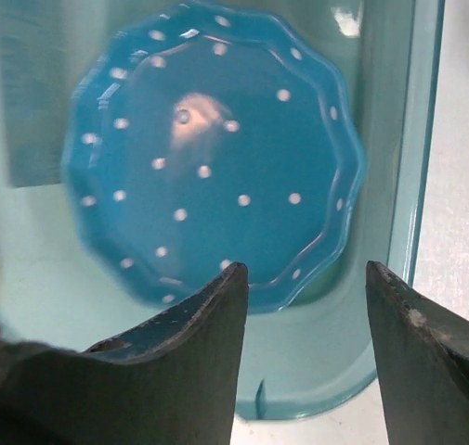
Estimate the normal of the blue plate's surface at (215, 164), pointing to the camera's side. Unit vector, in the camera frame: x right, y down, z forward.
[-0.35, 0.12, -0.93]
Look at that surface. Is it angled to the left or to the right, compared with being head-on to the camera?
to the left
